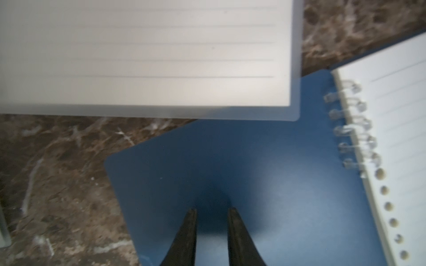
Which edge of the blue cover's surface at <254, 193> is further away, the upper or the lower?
lower

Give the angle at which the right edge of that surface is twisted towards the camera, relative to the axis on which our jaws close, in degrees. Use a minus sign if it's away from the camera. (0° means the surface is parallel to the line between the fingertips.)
3

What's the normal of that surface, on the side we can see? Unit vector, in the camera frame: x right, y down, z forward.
(-0.04, 0.09, -1.00)

